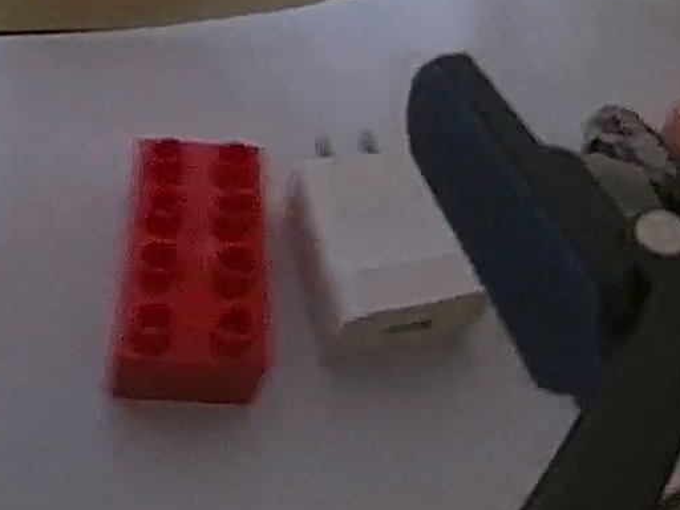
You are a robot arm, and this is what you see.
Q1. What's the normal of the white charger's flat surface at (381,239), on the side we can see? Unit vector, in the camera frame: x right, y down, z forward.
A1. [0.17, -0.57, -0.80]

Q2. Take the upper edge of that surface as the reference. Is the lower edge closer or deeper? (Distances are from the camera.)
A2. Closer.

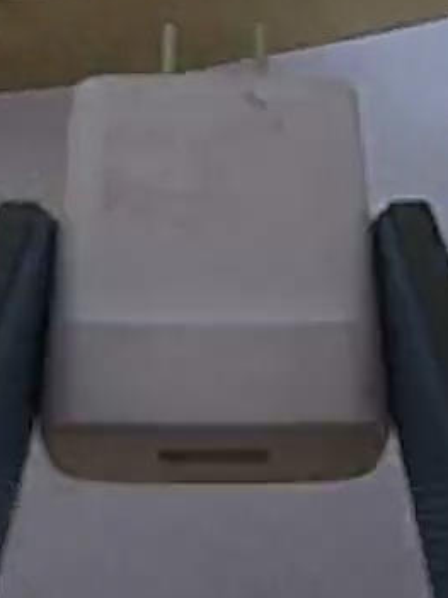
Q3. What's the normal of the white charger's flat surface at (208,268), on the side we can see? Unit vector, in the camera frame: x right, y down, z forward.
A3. [0.03, -0.43, -0.90]

